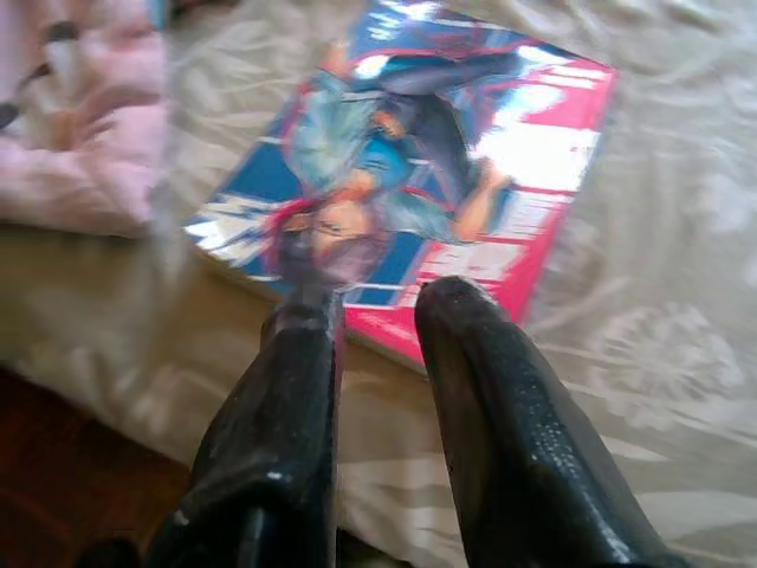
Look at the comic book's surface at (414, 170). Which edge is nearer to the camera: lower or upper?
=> lower
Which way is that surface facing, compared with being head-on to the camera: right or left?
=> right
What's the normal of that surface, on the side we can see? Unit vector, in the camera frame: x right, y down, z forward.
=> x=0.08, y=-0.38, z=-0.92
